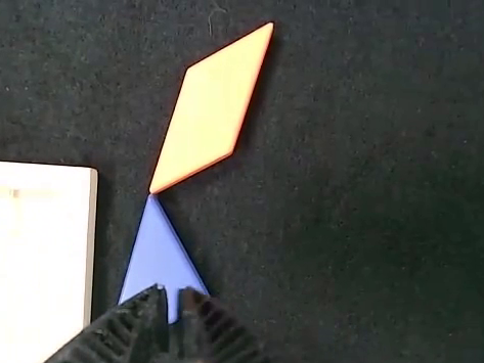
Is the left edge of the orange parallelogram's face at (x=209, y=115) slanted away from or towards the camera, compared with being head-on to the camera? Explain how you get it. Normal (right, down, forward): (-0.13, -0.12, -0.98)
Result: Away.
